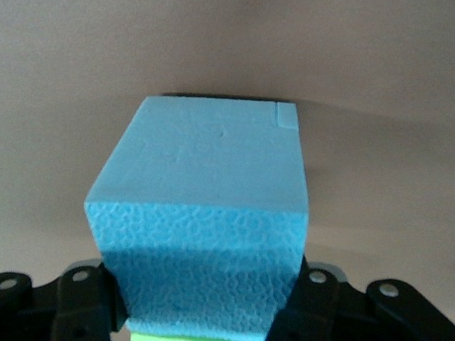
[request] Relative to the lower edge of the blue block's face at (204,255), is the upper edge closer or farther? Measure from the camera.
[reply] closer
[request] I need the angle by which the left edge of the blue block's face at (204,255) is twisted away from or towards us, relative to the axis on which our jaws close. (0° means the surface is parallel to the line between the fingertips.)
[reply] 4° away
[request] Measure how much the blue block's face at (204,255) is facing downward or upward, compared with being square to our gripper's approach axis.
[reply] 24° down
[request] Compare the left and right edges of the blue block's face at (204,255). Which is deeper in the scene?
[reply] left
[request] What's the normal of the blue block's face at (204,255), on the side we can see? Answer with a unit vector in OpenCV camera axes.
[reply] [-0.09, 0.62, -0.78]
